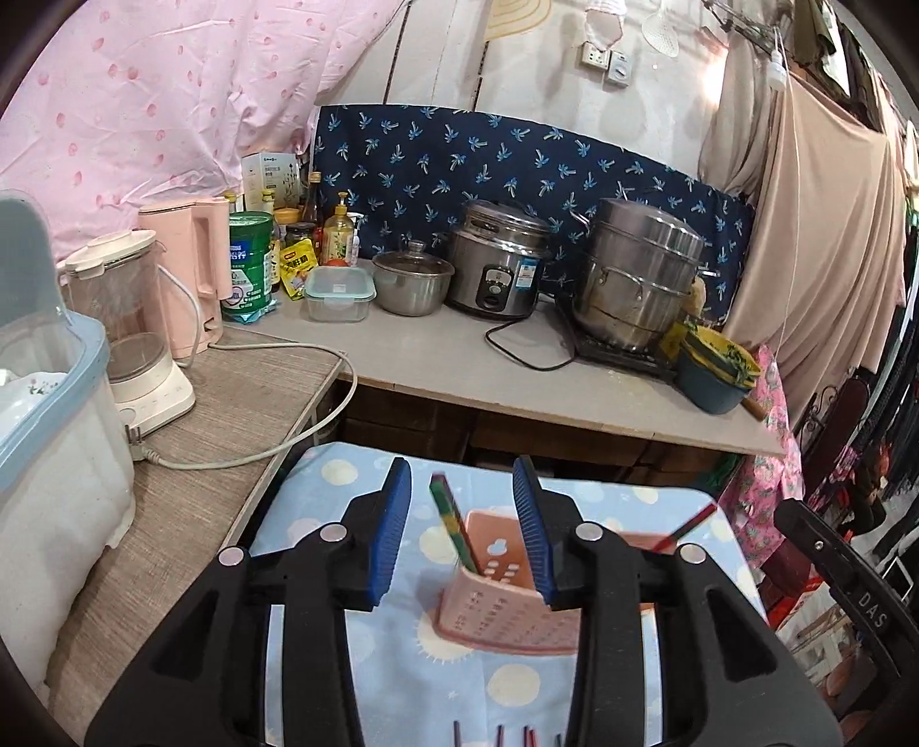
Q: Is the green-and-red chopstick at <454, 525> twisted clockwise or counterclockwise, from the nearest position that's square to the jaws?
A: CCW.
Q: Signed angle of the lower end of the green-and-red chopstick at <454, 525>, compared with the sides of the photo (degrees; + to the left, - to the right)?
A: -21
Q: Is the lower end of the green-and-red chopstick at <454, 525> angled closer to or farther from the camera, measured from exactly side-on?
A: Farther.
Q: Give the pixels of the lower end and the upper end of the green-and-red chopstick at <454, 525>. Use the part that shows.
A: <475, 576> and <435, 473>
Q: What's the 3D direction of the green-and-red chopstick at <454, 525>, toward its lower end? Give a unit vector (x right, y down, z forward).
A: (0.21, 0.86, 0.47)
